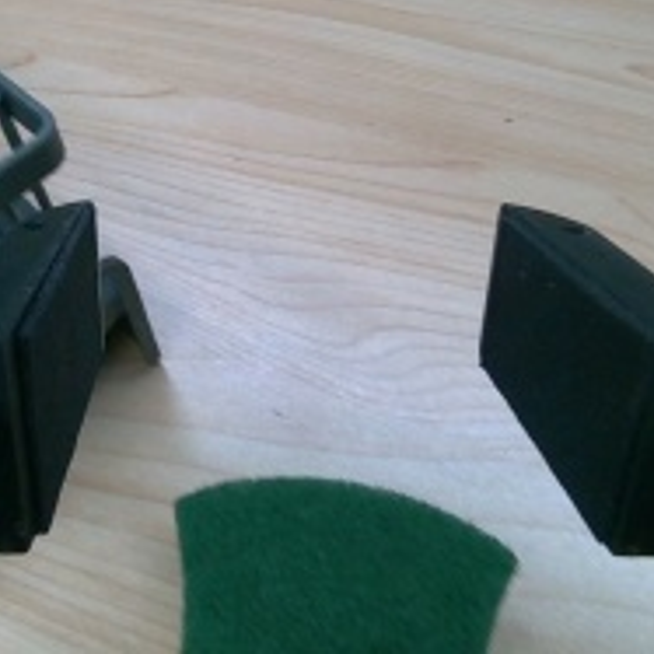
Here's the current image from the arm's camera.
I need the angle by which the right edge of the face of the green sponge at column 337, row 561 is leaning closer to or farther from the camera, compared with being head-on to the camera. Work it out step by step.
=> Normal (right, down, forward): [0.00, -0.45, -0.89]
Result: farther by 1°
